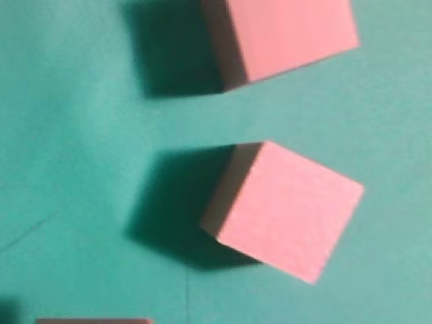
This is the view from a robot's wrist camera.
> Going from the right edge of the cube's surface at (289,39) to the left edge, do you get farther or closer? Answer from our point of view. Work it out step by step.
Normal (right, down, forward): x=0.19, y=-0.02, z=-0.98
Result: Closer
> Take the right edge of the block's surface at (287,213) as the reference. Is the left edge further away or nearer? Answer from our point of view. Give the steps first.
Normal (right, down, forward): x=0.20, y=0.02, z=-0.98
Result: Nearer
